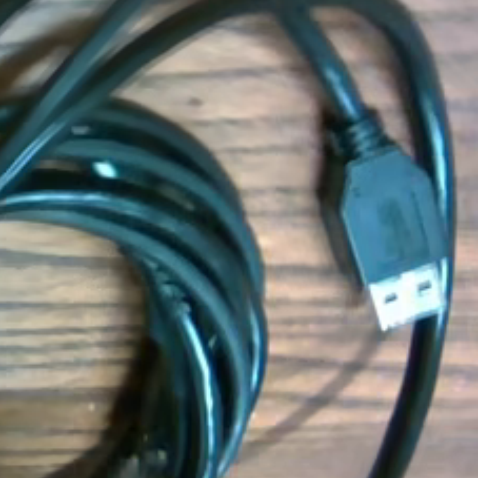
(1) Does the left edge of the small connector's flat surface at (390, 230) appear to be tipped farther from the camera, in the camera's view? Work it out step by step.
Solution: Normal (right, down, forward): (0.54, 0.33, -0.78)
Result: No
